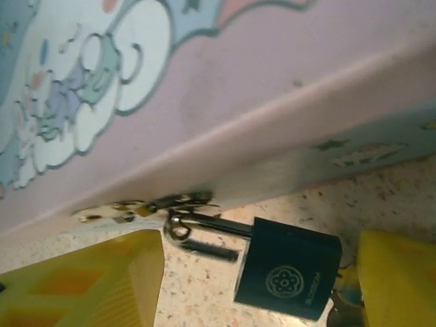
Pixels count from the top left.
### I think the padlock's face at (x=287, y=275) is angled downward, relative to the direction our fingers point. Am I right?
Nope

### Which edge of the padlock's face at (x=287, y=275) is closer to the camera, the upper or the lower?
Upper

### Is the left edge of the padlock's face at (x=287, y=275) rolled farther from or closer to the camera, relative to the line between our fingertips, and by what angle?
2° farther

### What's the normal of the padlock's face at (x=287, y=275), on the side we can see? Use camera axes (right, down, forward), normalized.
[-0.14, 0.18, -0.97]

